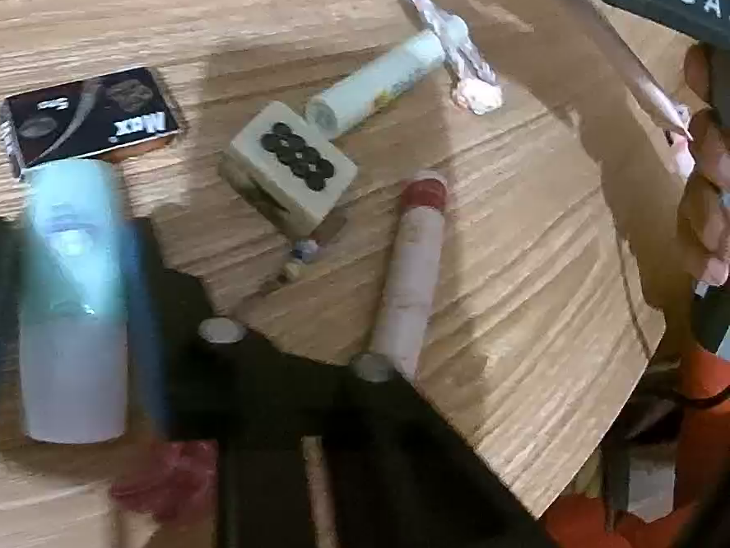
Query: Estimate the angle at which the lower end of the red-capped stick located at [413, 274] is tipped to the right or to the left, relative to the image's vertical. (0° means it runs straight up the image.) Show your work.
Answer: Ends: lower [388, 375]; upper [427, 170]
Result: 11 degrees to the left
